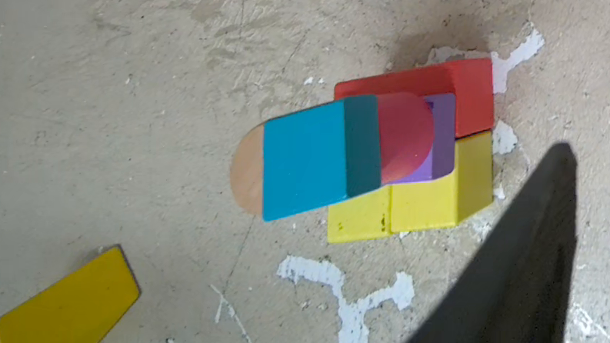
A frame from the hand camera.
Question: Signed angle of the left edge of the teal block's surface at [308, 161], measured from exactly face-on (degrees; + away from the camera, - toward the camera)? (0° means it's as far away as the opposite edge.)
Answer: 43

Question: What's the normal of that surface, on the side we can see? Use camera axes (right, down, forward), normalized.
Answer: (-0.68, 0.12, -0.72)

